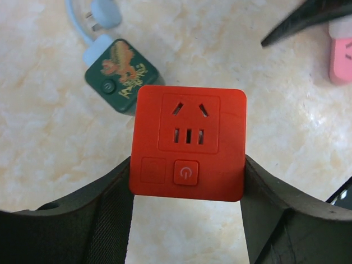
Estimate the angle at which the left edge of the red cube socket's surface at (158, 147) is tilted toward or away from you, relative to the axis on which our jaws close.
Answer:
Away by 1°.
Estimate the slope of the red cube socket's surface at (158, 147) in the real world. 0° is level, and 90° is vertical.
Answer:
10°.
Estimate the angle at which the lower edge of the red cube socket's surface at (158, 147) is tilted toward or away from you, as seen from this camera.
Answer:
Toward by 6°.
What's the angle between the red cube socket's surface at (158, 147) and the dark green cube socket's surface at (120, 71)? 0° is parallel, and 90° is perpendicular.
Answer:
10°.
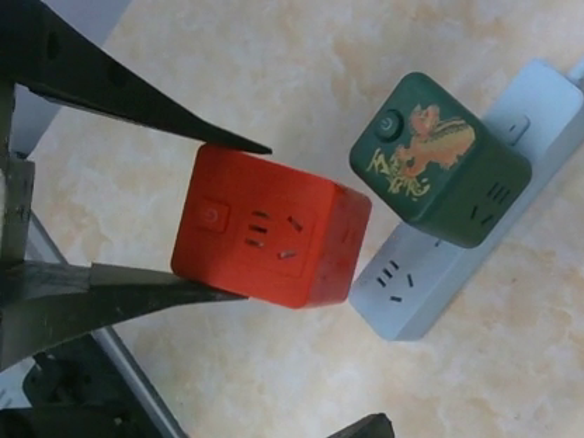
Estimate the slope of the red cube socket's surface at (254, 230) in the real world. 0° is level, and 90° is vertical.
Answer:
26°.
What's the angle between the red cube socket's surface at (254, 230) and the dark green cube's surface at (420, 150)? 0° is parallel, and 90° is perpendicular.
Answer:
26°.
